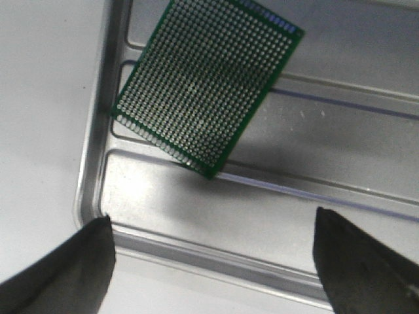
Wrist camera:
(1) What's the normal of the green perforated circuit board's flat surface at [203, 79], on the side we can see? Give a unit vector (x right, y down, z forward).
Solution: [-0.15, 0.12, -0.98]
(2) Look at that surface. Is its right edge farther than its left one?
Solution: no
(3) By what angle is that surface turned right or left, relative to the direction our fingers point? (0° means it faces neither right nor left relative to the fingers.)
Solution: left by 8 degrees
